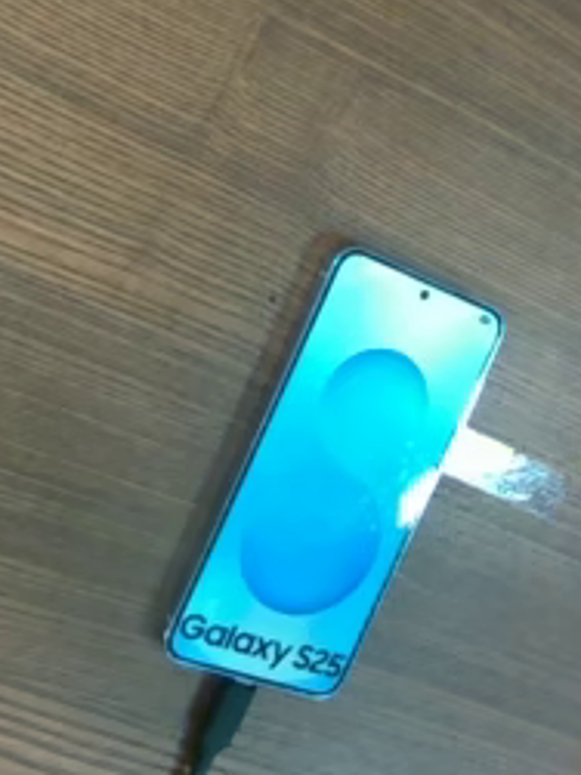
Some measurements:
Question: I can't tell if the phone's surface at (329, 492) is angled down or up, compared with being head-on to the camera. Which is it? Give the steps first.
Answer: Normal (right, down, forward): x=0.40, y=0.30, z=-0.87
Result: down

